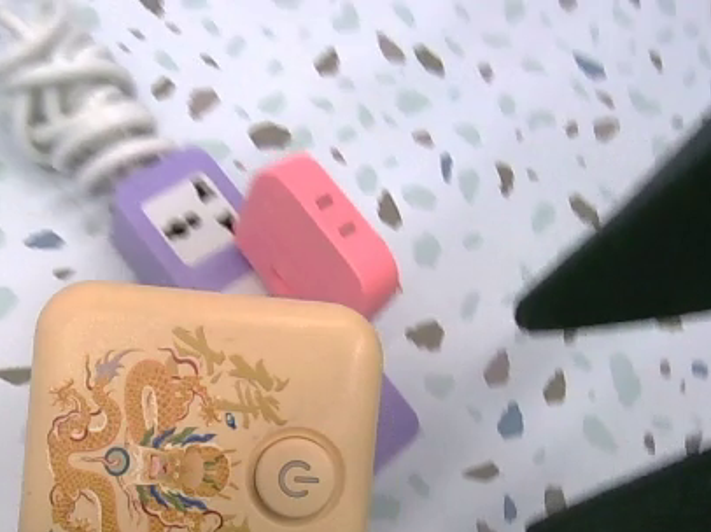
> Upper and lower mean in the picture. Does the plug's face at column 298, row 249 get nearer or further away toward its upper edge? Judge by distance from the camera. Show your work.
Normal (right, down, forward): [-0.71, 0.41, -0.57]
Result: nearer
